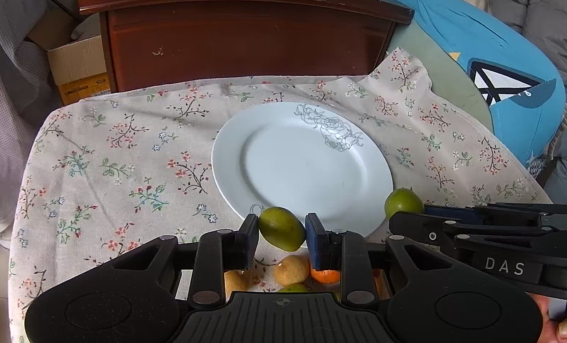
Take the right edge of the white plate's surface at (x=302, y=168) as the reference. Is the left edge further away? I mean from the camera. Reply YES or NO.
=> NO
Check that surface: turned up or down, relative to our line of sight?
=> Up.
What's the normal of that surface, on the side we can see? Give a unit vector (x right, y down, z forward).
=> [0.19, -0.62, -0.76]
